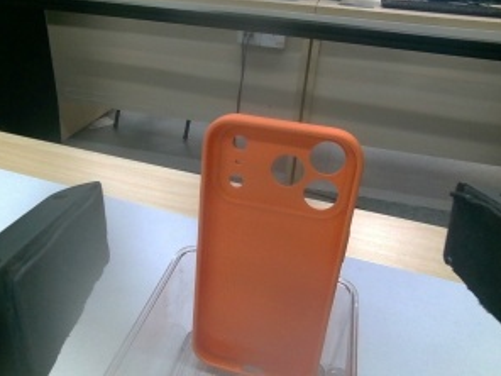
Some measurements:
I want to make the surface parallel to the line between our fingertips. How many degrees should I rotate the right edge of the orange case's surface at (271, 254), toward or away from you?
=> turn it 13° away from me
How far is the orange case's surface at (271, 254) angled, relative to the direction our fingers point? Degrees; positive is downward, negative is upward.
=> -1
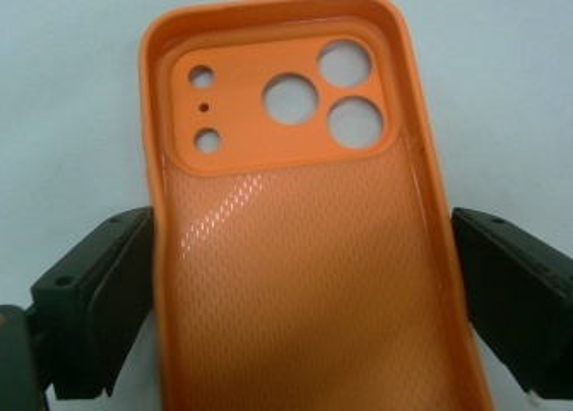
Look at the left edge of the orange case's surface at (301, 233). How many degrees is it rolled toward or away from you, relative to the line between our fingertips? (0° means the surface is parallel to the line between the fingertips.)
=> 2° away
